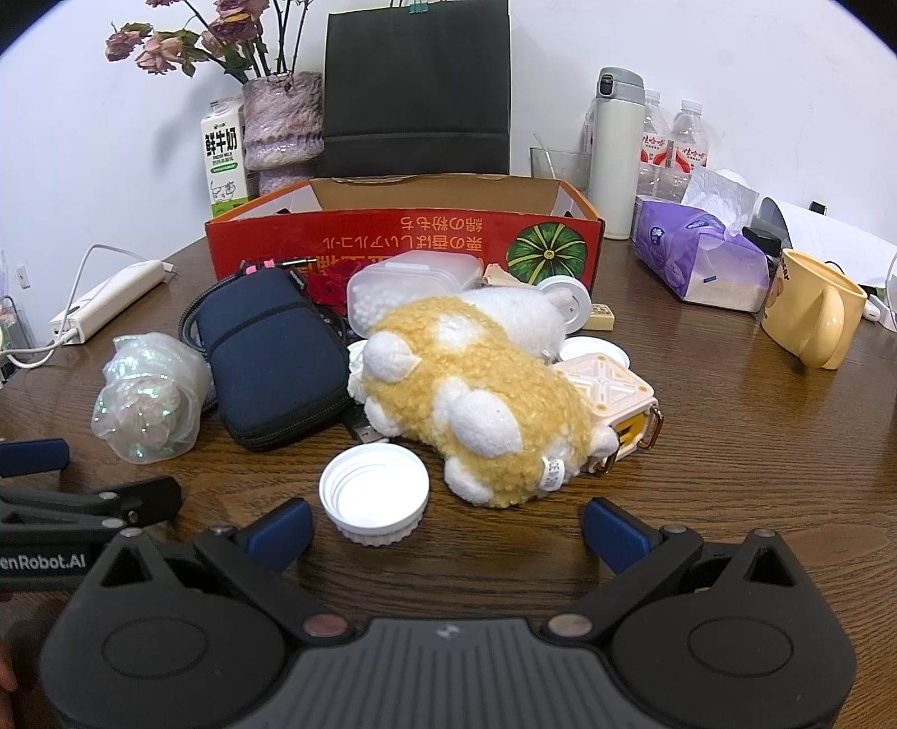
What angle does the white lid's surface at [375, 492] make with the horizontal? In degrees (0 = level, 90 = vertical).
5°

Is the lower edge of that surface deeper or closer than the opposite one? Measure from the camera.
Closer

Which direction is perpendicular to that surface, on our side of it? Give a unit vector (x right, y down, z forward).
(-0.03, -0.79, -0.61)

